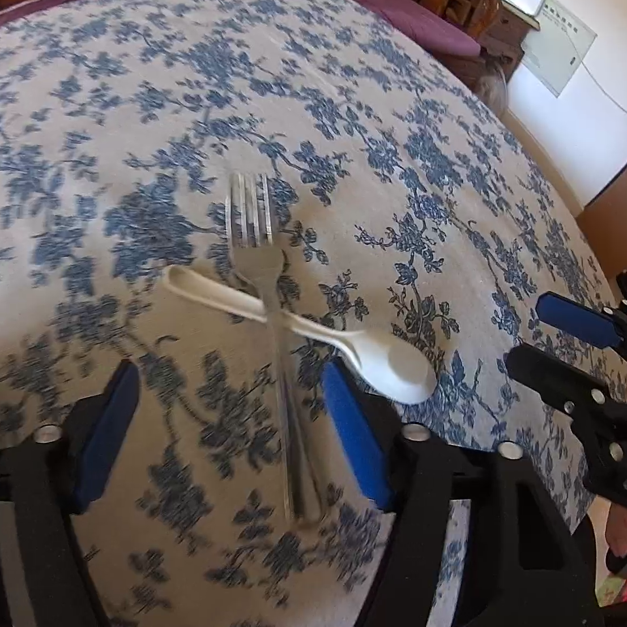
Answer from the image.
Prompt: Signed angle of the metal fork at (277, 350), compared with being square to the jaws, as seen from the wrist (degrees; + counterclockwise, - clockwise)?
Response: 12

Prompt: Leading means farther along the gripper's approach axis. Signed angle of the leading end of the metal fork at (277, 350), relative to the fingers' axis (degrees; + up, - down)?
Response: 50

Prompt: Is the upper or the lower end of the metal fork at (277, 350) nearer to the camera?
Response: Lower.

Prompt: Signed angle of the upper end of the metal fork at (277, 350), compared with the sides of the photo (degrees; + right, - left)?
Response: -11

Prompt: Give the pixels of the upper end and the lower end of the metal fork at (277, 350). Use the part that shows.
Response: (239, 173) and (308, 526)

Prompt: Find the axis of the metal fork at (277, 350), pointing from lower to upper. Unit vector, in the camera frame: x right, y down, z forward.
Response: (-0.23, -0.93, 0.27)

